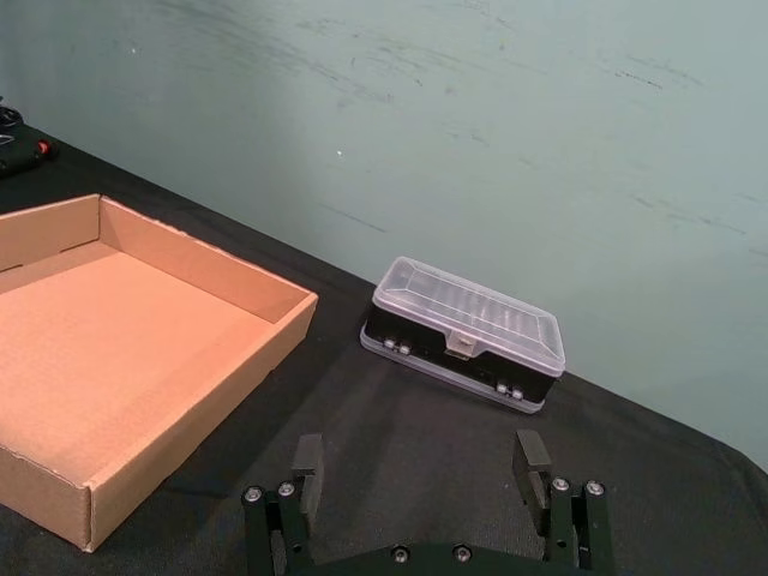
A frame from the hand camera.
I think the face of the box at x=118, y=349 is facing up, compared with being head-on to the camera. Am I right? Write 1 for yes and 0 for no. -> 1
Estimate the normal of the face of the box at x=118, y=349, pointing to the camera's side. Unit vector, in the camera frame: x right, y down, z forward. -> [0.31, -0.84, -0.45]
